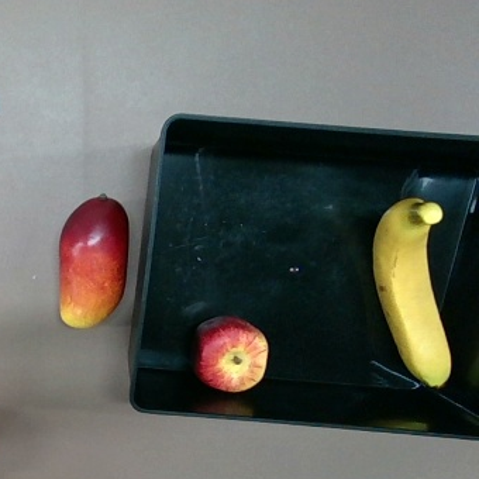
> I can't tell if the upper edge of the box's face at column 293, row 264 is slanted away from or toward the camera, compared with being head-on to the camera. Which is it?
Toward.
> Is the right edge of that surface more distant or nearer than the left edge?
More distant.
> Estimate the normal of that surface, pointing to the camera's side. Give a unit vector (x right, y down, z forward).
[0.31, 0.09, -0.95]
